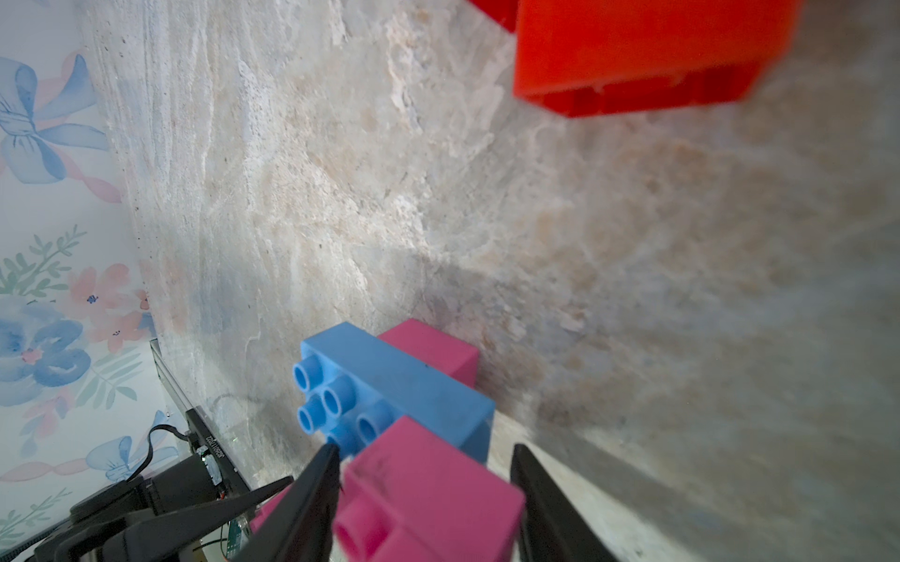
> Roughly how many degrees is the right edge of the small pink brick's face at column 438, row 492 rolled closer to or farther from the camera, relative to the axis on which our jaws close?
2 degrees farther from the camera
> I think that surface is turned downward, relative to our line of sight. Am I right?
no
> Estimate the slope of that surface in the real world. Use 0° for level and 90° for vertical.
81 degrees
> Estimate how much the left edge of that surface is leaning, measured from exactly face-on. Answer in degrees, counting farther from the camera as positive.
-3
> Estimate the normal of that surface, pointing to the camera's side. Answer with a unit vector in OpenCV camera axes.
[0.07, -0.86, -0.50]
